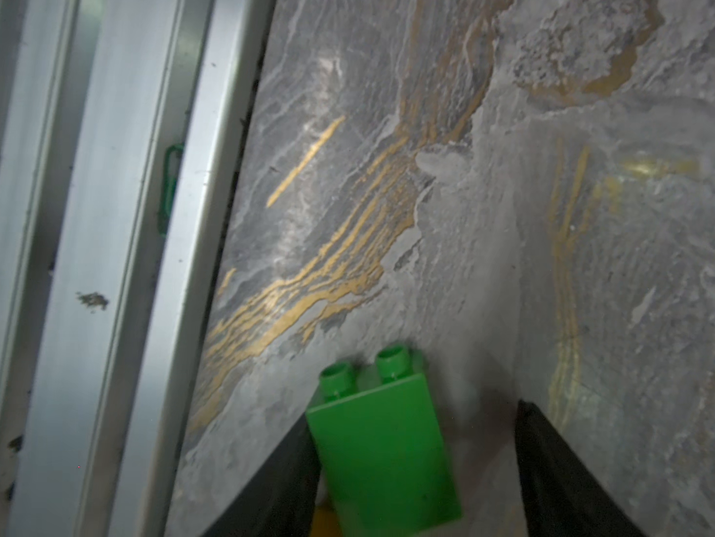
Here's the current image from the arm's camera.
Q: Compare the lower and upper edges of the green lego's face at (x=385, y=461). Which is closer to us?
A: The upper edge.
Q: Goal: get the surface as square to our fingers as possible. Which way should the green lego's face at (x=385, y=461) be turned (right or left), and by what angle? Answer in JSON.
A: {"turn": "right", "degrees": 2}
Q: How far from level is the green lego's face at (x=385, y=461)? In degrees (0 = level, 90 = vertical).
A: 2°.
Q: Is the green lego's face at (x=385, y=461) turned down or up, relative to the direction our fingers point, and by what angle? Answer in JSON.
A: {"direction": "up", "degrees": 24}
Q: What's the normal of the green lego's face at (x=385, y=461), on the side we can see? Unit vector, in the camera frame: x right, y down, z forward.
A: [-0.20, 0.13, -0.97]
